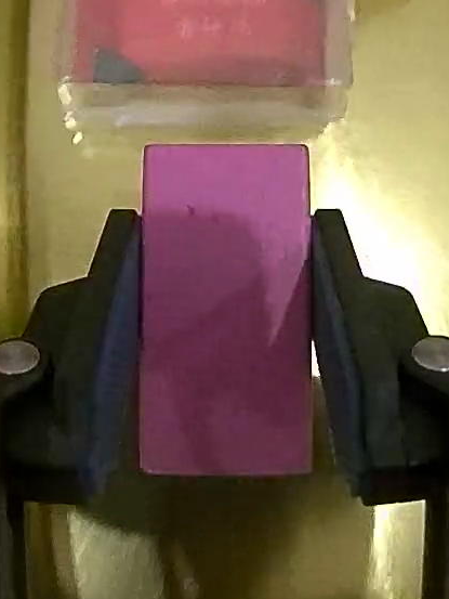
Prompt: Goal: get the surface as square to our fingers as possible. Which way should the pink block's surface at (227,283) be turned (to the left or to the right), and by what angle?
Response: Turn it right by 3 deg.

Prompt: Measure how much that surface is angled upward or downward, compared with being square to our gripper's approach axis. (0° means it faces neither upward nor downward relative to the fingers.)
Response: Up by 35 deg.

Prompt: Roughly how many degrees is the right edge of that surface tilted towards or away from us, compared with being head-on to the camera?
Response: Towards by 2 deg.

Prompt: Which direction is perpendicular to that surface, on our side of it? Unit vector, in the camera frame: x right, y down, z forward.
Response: [-0.03, 0.01, -1.00]

